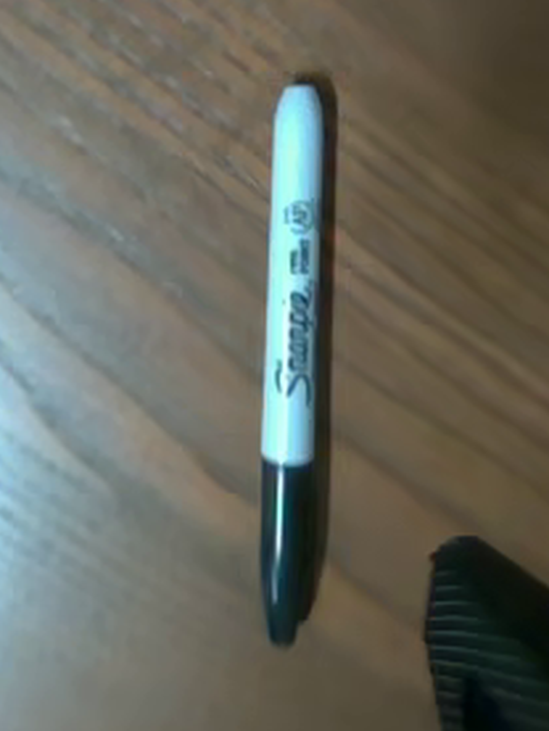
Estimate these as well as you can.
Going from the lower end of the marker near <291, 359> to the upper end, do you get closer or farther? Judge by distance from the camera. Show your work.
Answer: Ends: upper <296, 85>; lower <285, 645>
Axis, lower to upper (right, down, forward): [0.02, -0.97, -0.24]
Result: closer
